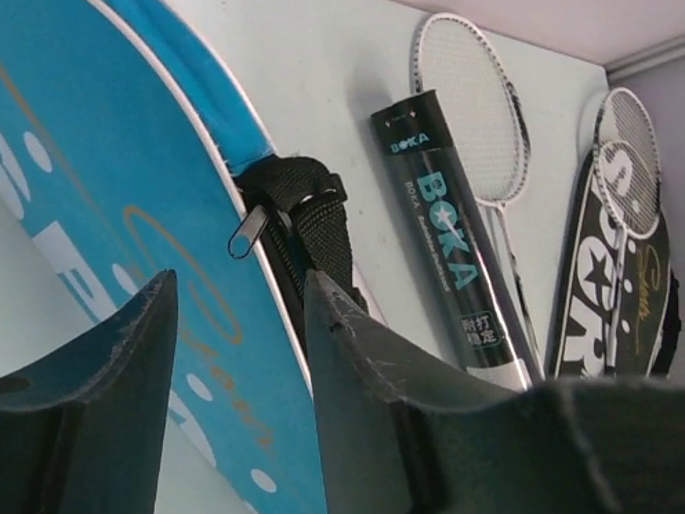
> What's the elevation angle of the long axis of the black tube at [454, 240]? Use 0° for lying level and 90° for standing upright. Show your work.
Ends: lower [512, 391]; upper [399, 101]
Axis, upper to lower (right, down, forward): [0.35, 0.92, 0.14]
Up: [0.65, -0.13, -0.75]
Result: 0°
